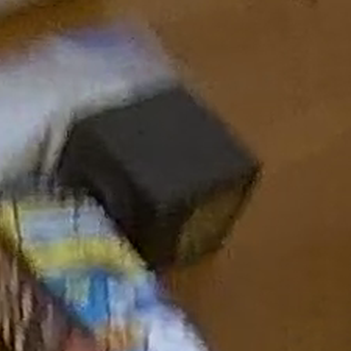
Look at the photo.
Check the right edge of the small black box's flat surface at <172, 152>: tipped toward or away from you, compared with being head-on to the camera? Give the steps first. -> Normal (right, down, forward): x=0.40, y=-0.68, z=-0.62
Result: Away from me
